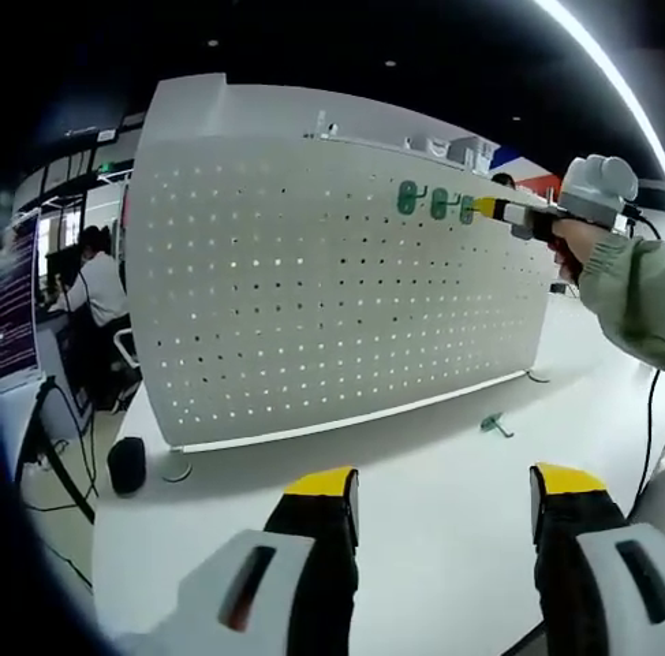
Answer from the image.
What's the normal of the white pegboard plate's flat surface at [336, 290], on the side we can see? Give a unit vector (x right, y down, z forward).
[0.28, 0.30, -0.91]
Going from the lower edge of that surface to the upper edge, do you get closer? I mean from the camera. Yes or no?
Yes.
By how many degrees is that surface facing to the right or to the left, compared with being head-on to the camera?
17° right.
